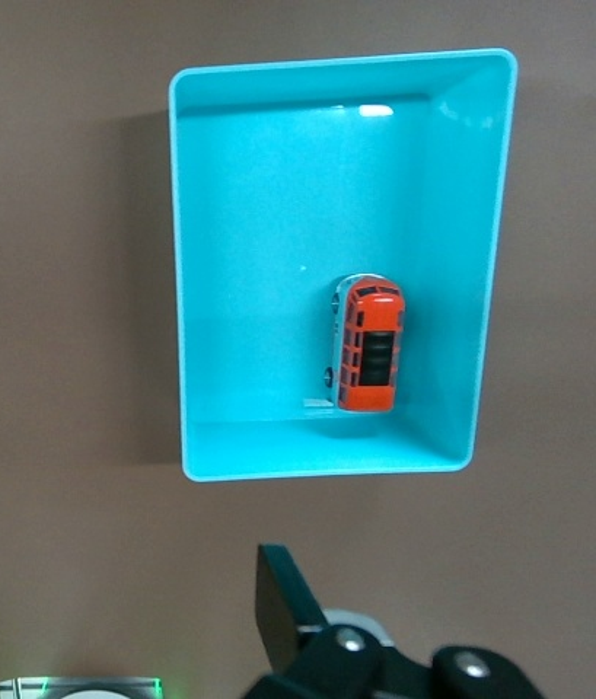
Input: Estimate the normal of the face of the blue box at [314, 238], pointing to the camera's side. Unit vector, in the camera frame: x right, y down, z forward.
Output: [0.25, 0.27, -0.93]
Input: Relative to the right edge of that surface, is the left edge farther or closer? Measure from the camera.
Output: closer
